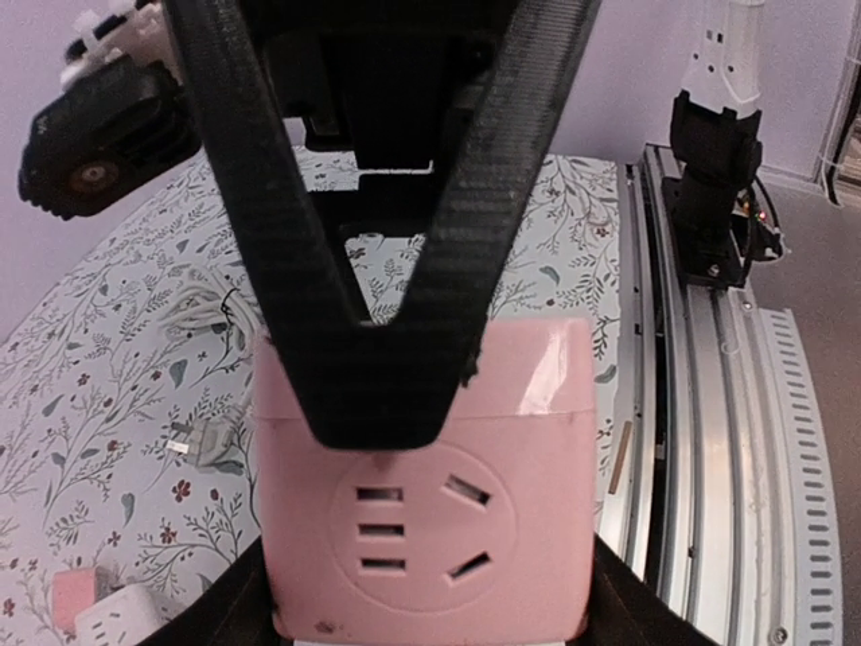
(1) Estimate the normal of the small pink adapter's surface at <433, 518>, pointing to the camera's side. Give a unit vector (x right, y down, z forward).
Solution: x=-0.02, y=-0.07, z=-1.00
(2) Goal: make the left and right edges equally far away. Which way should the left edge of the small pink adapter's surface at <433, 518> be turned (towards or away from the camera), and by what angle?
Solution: Turn it 1 deg towards the camera.
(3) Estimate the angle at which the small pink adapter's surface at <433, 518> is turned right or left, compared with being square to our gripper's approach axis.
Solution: 2 deg left.
